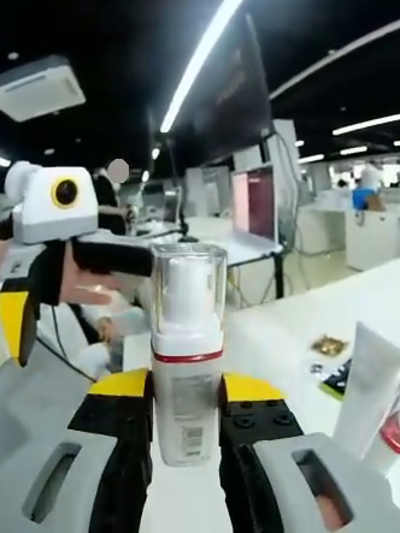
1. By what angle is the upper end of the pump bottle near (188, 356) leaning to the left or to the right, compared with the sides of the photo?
0 degrees
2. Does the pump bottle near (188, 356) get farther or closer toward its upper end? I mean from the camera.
closer
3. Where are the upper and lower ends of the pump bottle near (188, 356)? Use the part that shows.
(187, 243) and (188, 467)
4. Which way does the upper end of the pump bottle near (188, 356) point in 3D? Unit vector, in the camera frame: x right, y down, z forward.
[0.00, -1.00, -0.09]
